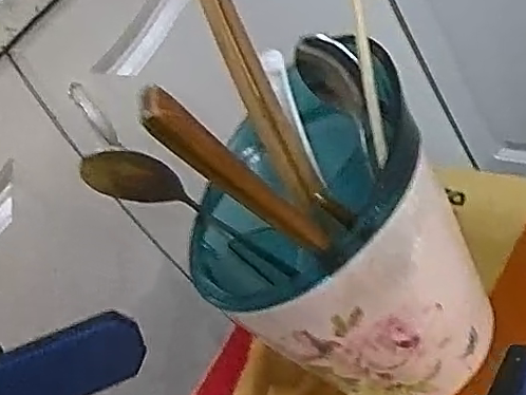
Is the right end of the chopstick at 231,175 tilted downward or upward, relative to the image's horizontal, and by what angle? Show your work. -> Ends: right 330,249; left 137,96
Result: downward by 39 deg
